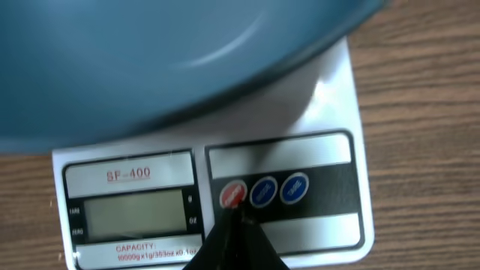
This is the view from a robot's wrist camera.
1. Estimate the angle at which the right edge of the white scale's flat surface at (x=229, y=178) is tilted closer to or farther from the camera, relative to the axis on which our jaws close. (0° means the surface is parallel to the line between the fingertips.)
5° closer to the camera
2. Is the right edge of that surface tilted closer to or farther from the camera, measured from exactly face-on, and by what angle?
7° closer to the camera
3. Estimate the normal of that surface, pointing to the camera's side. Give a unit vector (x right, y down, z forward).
(-0.08, -0.01, -1.00)
